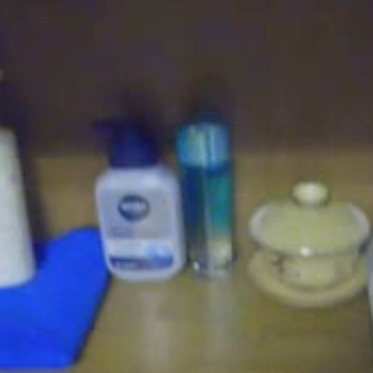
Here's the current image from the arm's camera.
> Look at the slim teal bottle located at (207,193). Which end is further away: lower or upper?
lower
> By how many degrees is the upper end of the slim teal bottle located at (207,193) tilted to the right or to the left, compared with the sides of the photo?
5 deg left
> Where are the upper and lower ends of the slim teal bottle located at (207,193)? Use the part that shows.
(200,110) and (213,276)
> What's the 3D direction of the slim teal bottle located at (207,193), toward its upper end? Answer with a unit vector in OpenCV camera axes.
x=-0.08, y=-0.84, z=-0.53
